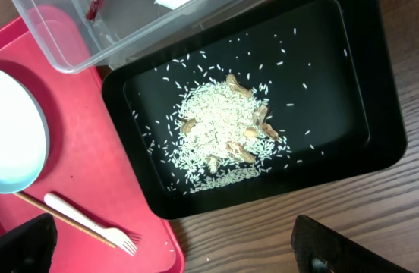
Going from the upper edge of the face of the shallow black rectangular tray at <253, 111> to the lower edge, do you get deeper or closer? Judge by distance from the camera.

deeper

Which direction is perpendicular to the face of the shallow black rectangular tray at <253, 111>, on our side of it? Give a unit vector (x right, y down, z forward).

(-0.06, 0.25, -0.97)

